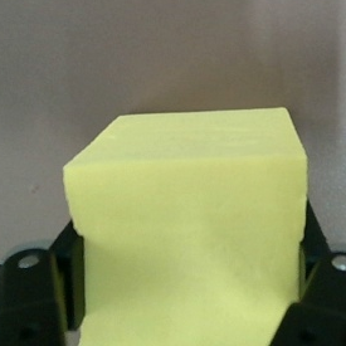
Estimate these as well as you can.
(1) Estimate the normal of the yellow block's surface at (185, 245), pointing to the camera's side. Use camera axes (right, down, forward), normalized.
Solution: (-0.13, 0.36, -0.92)
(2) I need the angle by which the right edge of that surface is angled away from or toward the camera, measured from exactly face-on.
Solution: Toward by 6 degrees.
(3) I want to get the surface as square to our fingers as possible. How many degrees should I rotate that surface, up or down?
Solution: Turn it up by 2 degrees.
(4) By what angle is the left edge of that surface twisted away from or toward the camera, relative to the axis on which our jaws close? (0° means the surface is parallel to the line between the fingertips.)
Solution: Away by 1 degree.
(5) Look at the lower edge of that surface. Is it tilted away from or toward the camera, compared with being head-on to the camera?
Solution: Away.
